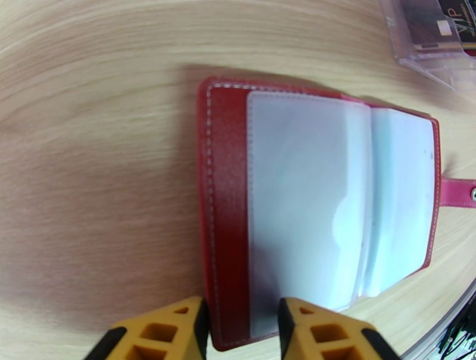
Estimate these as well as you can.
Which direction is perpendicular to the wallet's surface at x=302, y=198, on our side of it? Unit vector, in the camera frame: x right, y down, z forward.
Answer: (0.31, 0.12, -0.94)
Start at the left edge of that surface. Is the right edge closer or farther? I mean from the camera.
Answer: farther
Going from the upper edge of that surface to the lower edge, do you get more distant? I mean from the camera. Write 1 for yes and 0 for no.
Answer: 1
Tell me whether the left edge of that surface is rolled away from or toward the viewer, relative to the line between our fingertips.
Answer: toward
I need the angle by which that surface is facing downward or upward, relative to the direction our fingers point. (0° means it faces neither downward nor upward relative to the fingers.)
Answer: up by 20°
